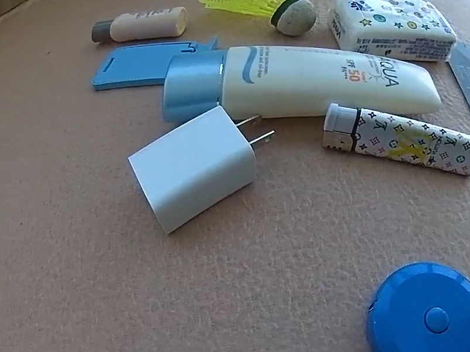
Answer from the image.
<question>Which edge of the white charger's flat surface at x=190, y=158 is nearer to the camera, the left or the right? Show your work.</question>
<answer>Normal (right, down, forward): x=-0.08, y=-0.58, z=-0.81
Result: Right.</answer>
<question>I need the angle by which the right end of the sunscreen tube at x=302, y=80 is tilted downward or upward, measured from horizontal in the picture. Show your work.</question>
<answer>Ends: right x=442, y=95; left x=163, y=86
Result: Down by 2 degrees.</answer>
